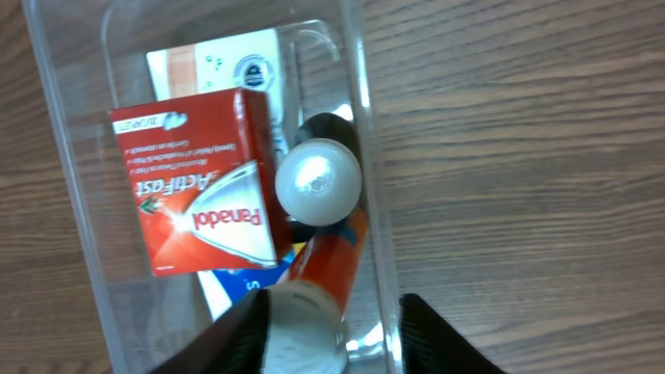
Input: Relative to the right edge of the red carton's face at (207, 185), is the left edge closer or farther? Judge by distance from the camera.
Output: farther
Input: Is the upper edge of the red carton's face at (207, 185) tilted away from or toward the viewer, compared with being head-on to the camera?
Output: toward the viewer
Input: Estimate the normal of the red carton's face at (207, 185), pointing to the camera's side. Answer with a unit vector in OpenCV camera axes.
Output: x=-0.15, y=0.25, z=-0.96
